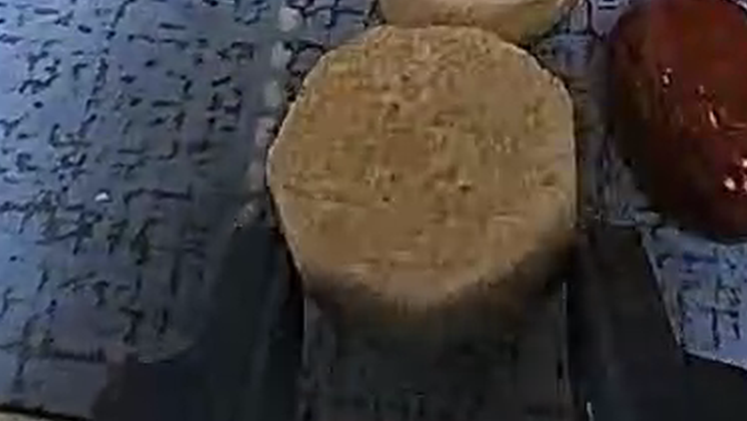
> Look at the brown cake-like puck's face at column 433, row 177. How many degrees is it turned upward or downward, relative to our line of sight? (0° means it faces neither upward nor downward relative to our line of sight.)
29° up
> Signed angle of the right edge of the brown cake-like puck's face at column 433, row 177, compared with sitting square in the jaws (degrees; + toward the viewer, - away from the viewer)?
4
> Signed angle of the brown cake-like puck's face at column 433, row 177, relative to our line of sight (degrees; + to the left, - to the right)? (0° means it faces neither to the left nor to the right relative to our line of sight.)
4
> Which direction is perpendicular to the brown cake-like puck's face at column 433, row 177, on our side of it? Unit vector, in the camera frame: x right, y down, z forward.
[-0.10, -0.46, -0.88]
